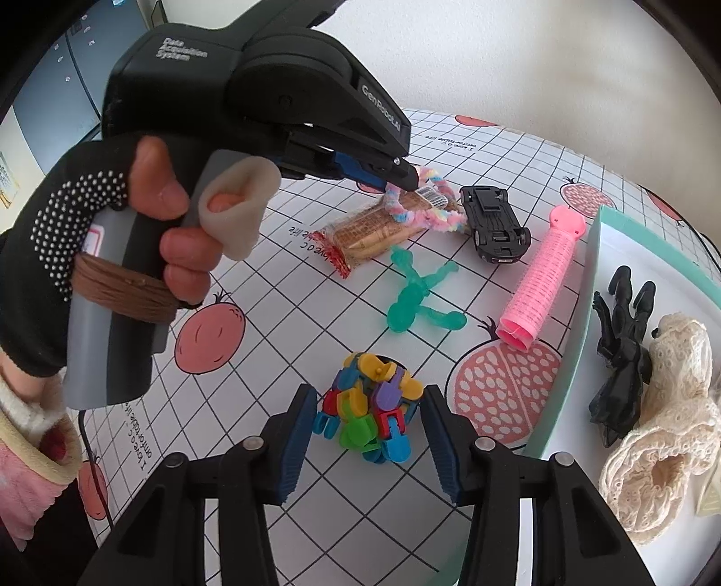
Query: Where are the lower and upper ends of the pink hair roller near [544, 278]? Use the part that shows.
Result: [509, 344] and [572, 209]
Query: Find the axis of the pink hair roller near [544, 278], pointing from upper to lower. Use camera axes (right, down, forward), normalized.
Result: (-0.66, 0.69, -0.30)
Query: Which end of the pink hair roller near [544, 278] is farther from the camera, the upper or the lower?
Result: The upper end
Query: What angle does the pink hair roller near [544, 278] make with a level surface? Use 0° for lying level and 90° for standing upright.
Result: 3 deg
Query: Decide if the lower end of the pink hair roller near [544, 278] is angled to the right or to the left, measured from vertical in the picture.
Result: To the left
